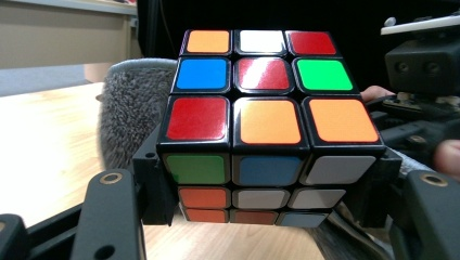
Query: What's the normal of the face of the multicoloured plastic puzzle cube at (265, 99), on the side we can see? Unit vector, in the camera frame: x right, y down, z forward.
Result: (0.00, -0.58, -0.81)
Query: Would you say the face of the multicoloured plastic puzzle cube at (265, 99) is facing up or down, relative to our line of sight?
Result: Up.
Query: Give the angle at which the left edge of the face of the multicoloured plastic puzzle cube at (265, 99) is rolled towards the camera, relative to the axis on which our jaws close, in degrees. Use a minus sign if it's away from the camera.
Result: 0
